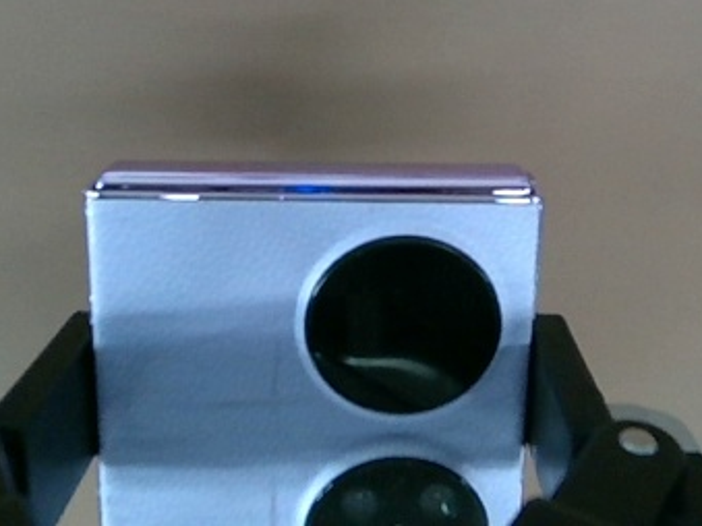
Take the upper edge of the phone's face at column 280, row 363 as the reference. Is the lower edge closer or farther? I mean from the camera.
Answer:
Farther
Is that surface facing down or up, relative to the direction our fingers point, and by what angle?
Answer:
Down by 3°
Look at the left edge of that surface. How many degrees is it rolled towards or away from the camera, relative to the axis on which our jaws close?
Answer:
Away from the camera by 1°
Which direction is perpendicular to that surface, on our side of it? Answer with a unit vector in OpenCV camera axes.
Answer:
[-0.04, 0.40, -0.92]
